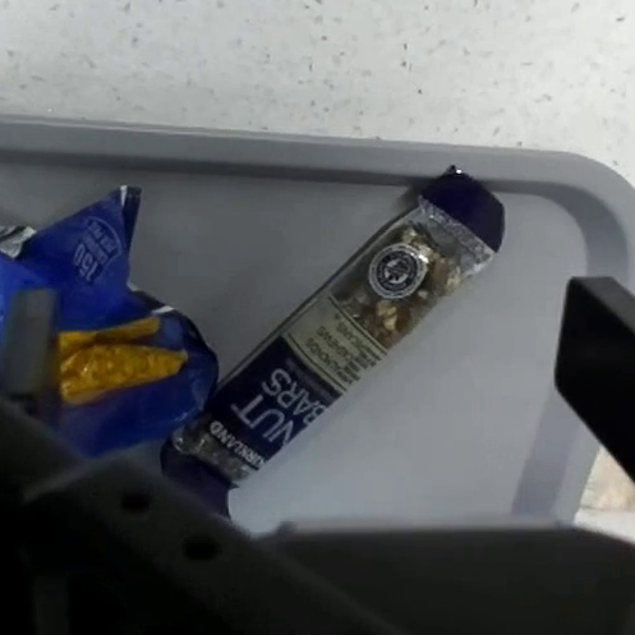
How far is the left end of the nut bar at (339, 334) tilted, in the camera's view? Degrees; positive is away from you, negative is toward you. 5
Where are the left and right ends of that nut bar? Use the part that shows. (193, 470) and (490, 194)
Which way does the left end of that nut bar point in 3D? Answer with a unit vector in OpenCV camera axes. x=-0.72, y=0.69, z=0.08
